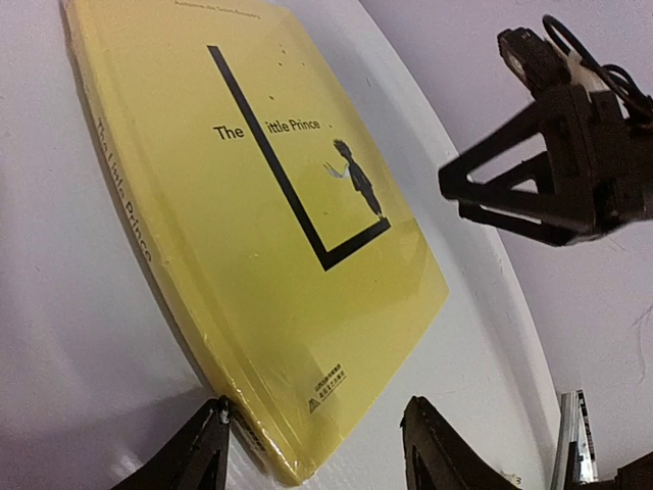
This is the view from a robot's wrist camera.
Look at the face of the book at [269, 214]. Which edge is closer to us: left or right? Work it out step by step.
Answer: Normal (right, down, forward): (0.70, -0.32, -0.64)
Result: left
